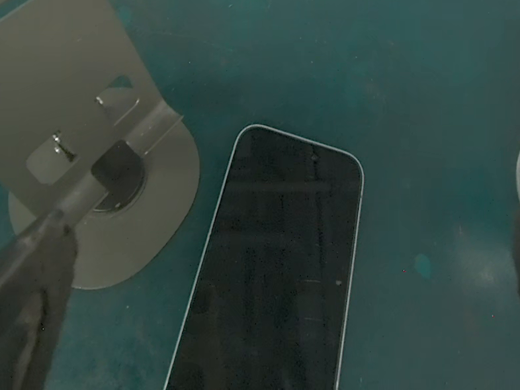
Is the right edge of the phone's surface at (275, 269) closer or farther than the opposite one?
Farther
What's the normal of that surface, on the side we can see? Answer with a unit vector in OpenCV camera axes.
x=0.14, y=-0.20, z=-0.97
